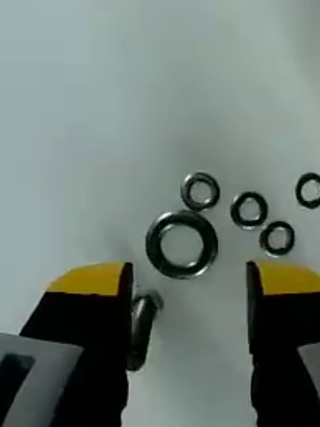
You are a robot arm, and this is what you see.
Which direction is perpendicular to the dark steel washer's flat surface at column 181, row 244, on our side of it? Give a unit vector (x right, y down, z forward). (-0.06, 0.11, -0.99)
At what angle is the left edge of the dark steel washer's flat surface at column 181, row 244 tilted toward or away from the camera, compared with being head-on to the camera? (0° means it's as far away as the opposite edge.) 0 deg
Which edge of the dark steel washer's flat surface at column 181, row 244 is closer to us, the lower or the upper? upper
